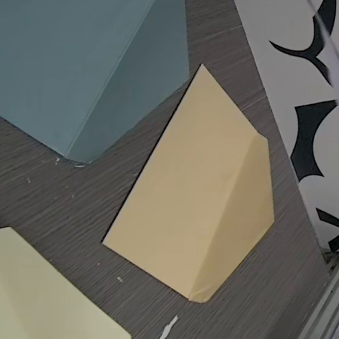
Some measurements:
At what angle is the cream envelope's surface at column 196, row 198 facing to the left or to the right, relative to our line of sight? right by 46°
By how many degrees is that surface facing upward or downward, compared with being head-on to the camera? up by 7°
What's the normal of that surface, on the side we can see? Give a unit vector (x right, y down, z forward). [0.68, -0.12, -0.72]
